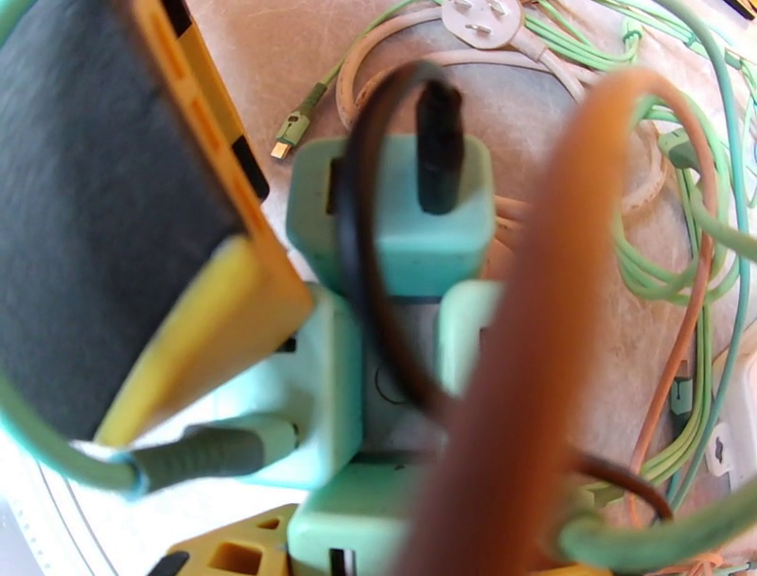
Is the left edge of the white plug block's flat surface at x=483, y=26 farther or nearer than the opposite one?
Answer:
Farther
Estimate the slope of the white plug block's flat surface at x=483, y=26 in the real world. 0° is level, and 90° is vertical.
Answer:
53°
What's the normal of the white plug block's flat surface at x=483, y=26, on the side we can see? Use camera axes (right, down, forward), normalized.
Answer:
[-0.50, 0.58, -0.65]
